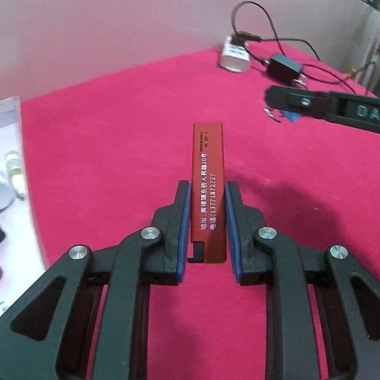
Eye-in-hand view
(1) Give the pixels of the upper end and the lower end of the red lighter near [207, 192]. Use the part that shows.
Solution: [208, 122] and [207, 262]
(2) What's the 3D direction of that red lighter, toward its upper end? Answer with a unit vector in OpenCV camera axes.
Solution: (0.04, -0.94, 0.33)
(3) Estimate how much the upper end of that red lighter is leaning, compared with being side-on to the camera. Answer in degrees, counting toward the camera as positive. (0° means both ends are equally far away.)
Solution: -20
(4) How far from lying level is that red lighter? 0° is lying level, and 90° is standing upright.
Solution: 15 deg
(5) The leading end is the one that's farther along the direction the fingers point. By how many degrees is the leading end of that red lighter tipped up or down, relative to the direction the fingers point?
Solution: up by 42 deg
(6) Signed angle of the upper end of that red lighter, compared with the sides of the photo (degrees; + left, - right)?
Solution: 0
